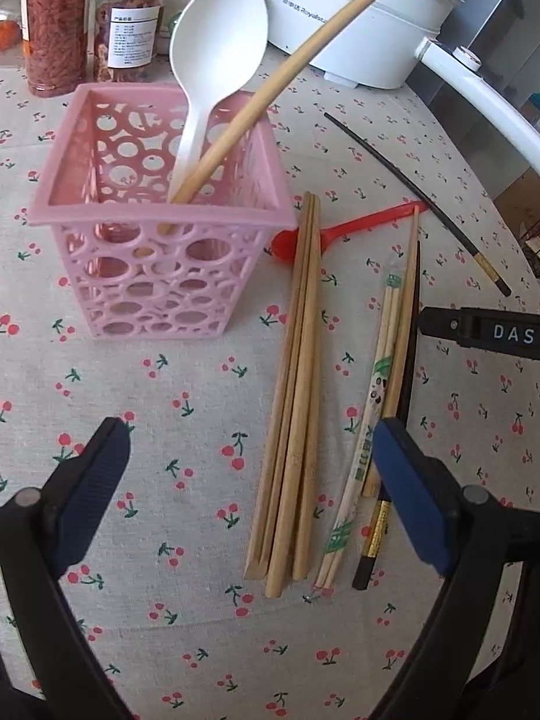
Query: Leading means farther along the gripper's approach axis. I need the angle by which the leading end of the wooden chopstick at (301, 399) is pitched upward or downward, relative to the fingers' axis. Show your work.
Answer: Ends: upper (317, 196); lower (273, 598)
Axis, lower to upper (right, down, forward): (0.12, -0.94, 0.32)
Fingers: (-0.06, -0.35, 0.94)
Result: Up by 51 degrees
